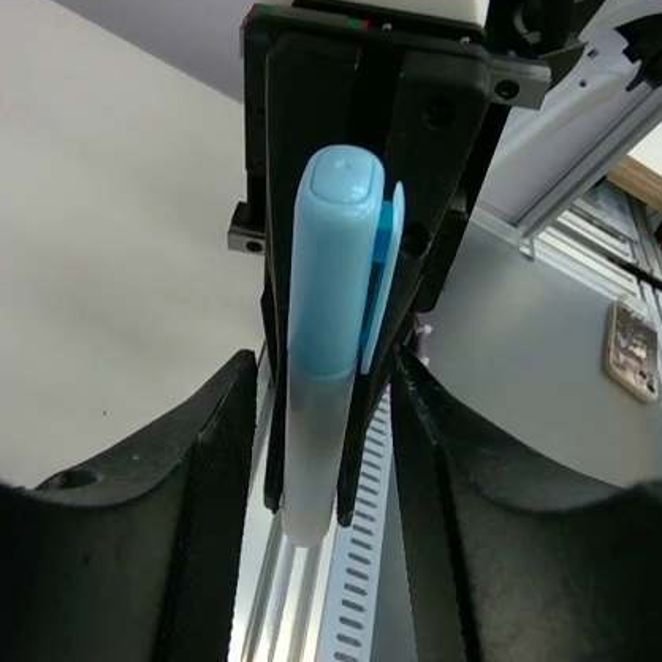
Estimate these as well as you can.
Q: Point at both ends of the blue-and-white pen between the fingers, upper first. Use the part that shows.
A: (357, 147) and (300, 545)
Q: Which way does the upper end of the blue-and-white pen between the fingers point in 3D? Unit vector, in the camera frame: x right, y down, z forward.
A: (0.10, -0.69, -0.72)
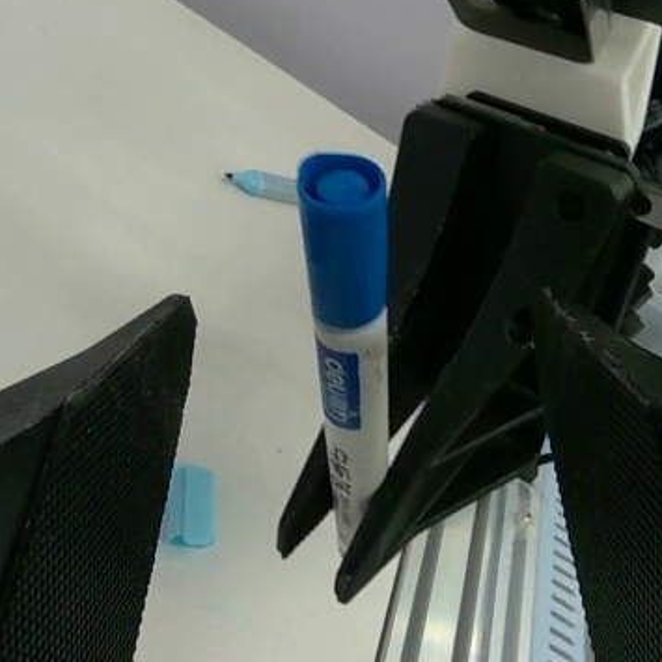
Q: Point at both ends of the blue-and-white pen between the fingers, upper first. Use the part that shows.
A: (337, 153) and (363, 551)
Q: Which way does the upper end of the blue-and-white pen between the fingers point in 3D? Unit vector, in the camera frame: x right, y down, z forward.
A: (-0.06, -0.62, -0.78)
